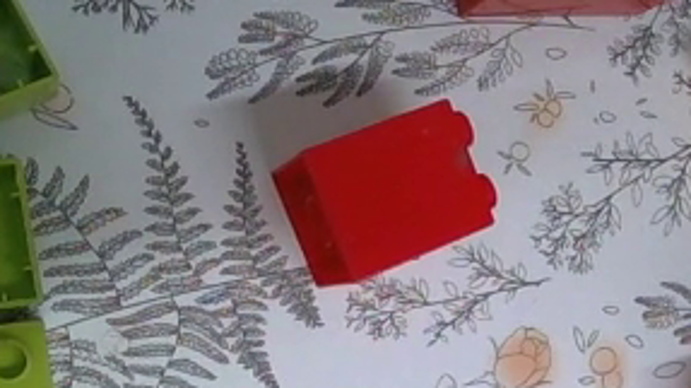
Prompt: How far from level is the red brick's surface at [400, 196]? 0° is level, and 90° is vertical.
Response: 1°

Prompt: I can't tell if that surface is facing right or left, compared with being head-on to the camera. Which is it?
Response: right

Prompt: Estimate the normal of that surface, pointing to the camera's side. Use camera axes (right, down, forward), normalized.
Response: (0.28, -0.13, -0.95)

